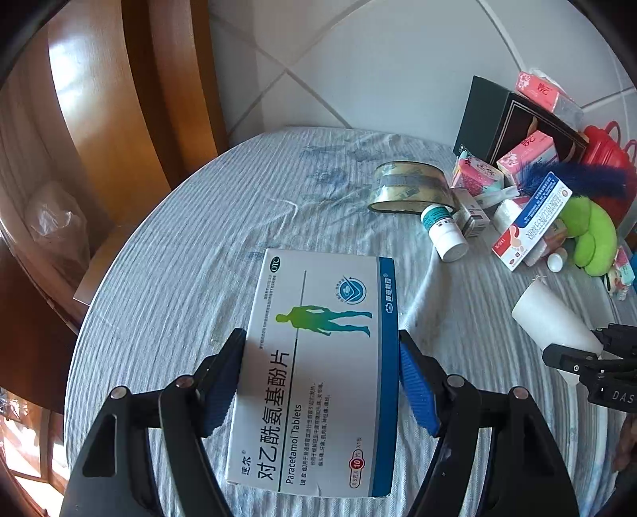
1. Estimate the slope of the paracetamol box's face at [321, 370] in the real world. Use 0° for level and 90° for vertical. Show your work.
Normal (right, down, forward): [0.03, -0.56, -0.83]
Up: [0.00, -0.62, -0.78]
Result: 4 deg
